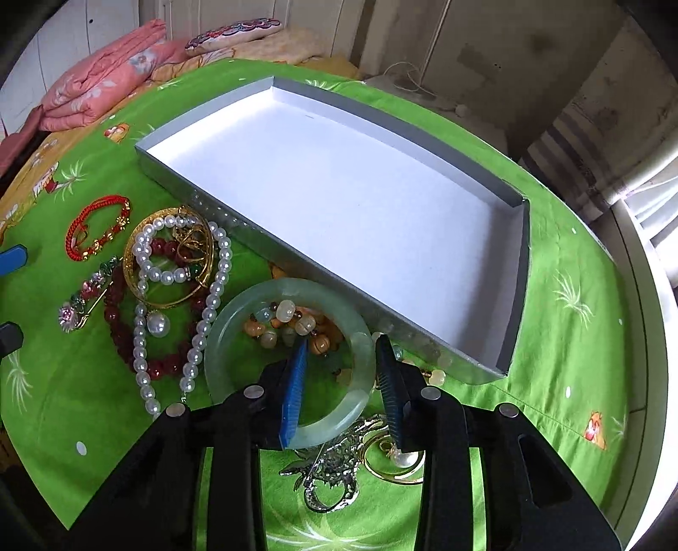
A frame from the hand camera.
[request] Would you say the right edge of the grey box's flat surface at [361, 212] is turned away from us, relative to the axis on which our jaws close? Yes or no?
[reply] Yes
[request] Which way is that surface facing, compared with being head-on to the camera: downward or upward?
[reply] Up
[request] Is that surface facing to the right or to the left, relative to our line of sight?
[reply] Right
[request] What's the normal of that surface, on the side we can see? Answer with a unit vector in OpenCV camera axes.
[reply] (0.16, -0.46, -0.87)
